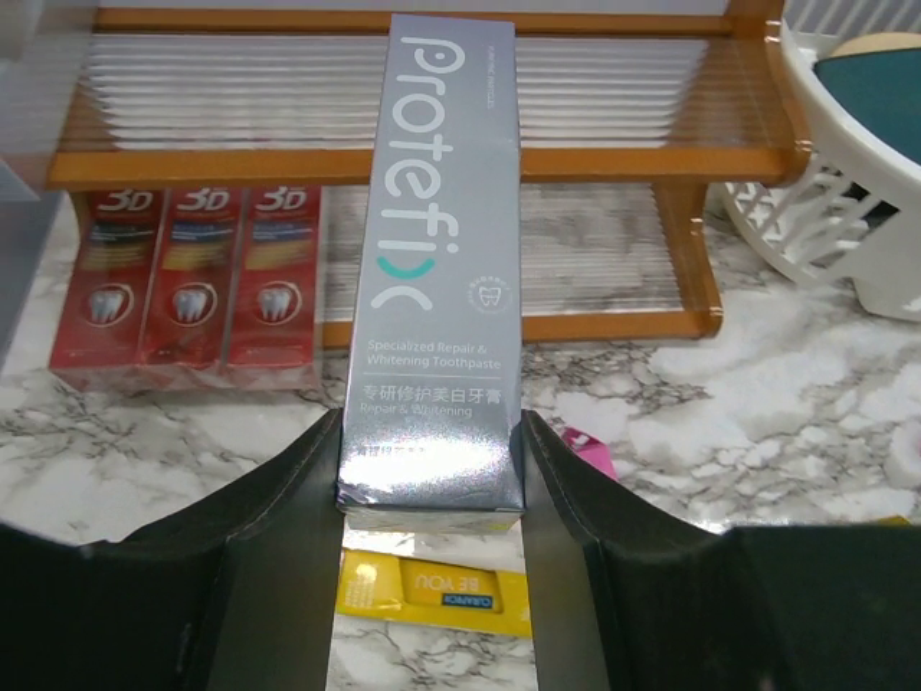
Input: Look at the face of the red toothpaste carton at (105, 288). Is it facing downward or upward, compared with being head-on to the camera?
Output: up
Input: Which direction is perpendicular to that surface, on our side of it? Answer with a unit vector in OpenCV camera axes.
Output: (0.06, -0.45, -0.89)
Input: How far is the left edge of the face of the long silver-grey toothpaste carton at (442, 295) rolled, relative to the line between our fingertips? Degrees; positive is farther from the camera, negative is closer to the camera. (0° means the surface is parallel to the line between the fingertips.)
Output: -3
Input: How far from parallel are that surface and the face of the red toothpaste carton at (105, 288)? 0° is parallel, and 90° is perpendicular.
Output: 1°
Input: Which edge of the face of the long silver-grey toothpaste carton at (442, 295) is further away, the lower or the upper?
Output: upper
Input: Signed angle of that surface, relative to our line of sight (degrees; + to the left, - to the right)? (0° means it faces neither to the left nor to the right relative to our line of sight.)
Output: -1
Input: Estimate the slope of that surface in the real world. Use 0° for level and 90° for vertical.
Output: 1°
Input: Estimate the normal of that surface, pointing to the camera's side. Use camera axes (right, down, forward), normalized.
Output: (0.04, -0.44, -0.90)
